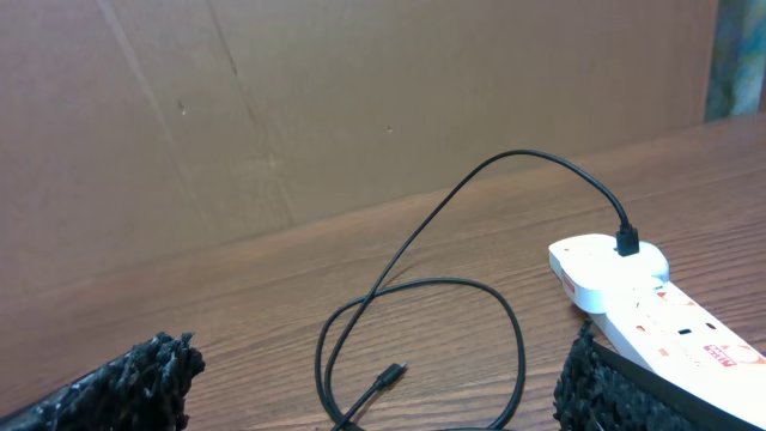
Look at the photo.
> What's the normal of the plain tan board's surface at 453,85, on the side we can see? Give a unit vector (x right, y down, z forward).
x=0.02, y=0.42, z=-0.91
